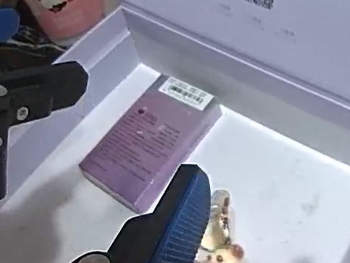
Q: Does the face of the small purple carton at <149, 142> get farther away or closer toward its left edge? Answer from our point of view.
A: Farther away
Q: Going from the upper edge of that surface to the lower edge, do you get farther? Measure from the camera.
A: Nope
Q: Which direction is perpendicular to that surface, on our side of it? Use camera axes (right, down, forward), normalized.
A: (-0.21, -0.55, -0.81)
